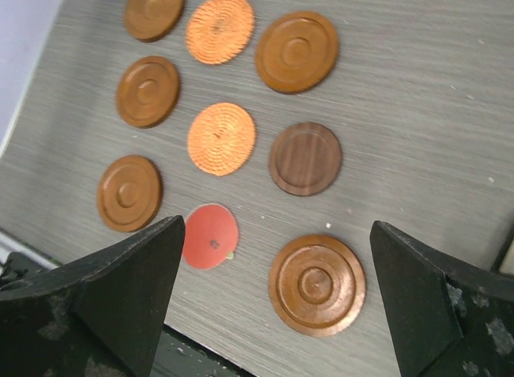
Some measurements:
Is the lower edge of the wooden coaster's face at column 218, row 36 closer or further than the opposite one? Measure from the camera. Closer.
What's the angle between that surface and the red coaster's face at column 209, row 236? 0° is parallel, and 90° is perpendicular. 0 degrees.
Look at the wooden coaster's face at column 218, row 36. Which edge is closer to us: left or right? The right edge.
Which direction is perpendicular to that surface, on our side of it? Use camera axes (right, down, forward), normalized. (-0.39, -0.17, -0.91)
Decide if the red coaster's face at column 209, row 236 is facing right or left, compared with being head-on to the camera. Left.
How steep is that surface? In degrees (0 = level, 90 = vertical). 0 degrees.
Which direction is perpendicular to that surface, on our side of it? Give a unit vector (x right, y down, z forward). (-0.38, -0.16, -0.91)
